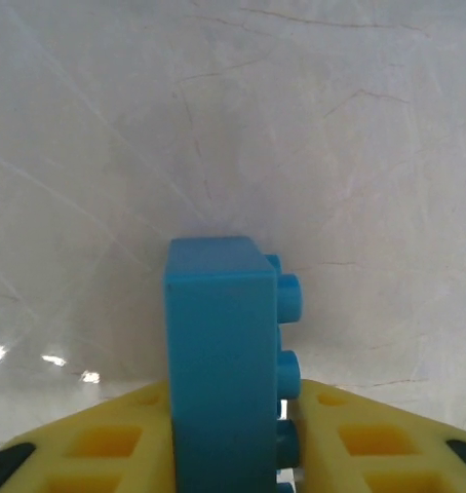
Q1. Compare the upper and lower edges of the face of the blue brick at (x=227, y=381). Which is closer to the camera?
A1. Upper.

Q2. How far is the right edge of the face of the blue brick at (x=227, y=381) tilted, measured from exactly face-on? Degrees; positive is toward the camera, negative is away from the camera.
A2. -7

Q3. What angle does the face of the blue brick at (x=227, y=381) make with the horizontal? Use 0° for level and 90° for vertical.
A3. 1°.

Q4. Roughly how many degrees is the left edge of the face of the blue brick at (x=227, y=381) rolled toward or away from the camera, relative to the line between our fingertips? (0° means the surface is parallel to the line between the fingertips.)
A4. Toward by 7°.

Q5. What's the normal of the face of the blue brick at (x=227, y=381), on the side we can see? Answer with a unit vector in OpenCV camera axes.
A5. x=0.12, y=0.20, z=-0.97

